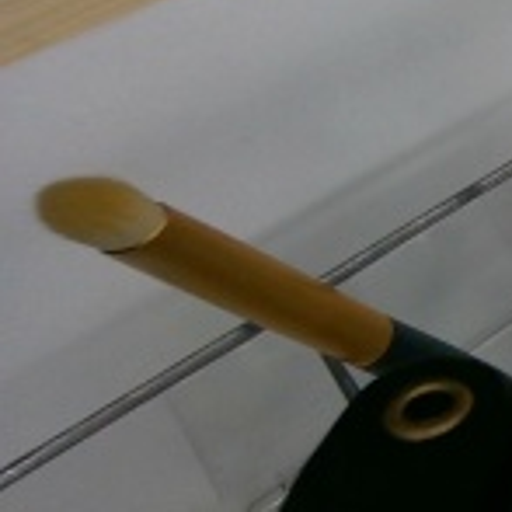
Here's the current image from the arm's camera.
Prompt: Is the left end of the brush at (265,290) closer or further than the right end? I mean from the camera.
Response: closer

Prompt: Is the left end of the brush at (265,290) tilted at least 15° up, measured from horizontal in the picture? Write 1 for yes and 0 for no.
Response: 1

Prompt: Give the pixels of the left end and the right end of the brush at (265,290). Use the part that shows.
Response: (44,188) and (448,376)

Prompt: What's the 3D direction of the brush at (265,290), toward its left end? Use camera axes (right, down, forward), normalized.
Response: [-0.70, -0.44, -0.56]

